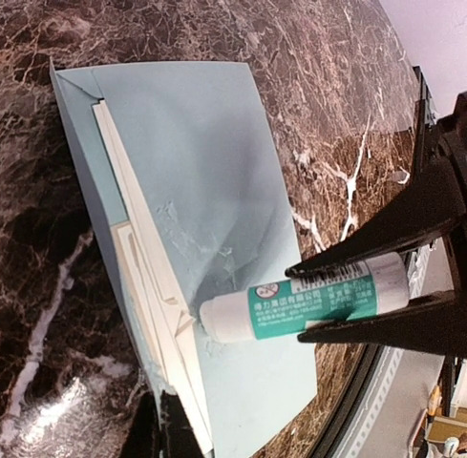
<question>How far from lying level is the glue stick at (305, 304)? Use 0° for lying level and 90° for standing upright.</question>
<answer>54°</answer>
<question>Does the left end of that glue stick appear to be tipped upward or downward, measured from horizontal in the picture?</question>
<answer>downward</answer>
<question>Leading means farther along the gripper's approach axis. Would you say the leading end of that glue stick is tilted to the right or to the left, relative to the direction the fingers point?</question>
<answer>to the left</answer>
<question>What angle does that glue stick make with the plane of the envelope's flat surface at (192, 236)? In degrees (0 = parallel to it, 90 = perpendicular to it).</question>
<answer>54°</answer>
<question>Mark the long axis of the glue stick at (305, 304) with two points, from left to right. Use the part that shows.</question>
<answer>(201, 325) and (407, 277)</answer>
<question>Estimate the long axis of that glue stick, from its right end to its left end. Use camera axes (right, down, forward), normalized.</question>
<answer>x=-0.94, y=0.26, z=0.20</answer>
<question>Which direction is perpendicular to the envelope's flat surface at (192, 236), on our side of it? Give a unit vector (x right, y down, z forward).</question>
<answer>x=0.70, y=-0.03, z=-0.72</answer>
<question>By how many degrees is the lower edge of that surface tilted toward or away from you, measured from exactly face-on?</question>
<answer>1° toward me</answer>
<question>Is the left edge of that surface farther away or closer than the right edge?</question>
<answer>closer</answer>
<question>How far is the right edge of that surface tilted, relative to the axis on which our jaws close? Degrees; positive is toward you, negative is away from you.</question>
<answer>-31</answer>
